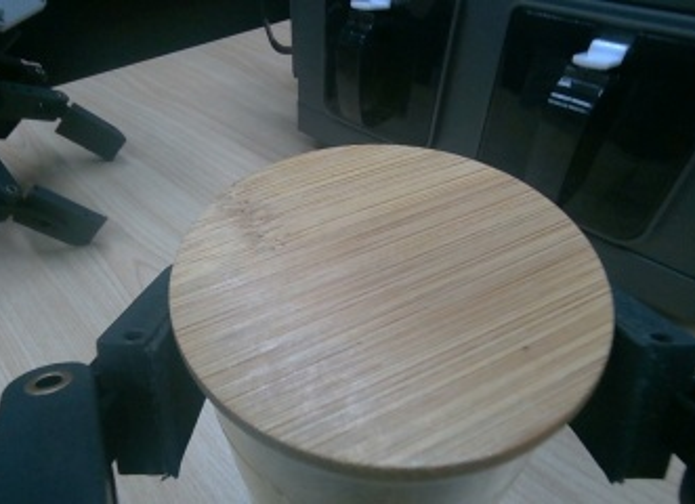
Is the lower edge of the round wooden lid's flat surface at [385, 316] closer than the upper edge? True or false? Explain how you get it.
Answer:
Normal (right, down, forward): x=0.03, y=-0.72, z=-0.70
Result: true
